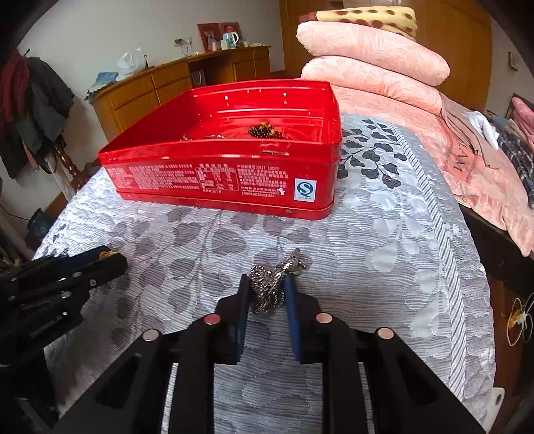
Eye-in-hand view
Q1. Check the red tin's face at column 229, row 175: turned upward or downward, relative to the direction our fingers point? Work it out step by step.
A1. Normal (right, down, forward): x=-0.22, y=0.73, z=-0.65
Fingers: x=0.00, y=-0.21, z=0.98
Result: downward

